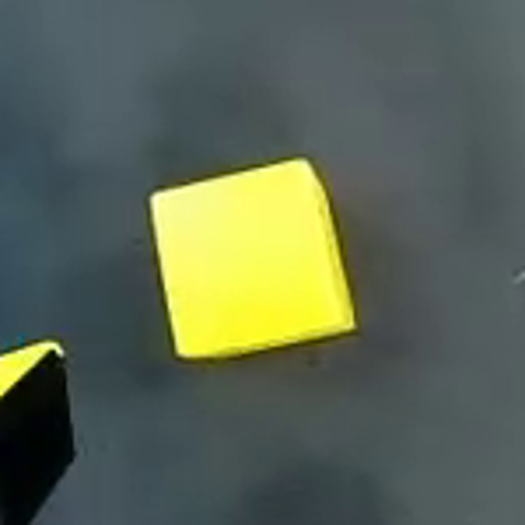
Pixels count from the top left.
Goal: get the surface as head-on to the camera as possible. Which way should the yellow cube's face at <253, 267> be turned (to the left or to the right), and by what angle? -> Turn it 8 deg to the right.
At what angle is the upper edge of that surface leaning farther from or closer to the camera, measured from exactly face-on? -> 7 deg farther from the camera.
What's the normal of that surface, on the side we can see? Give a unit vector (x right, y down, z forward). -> x=-0.12, y=-0.13, z=-0.98
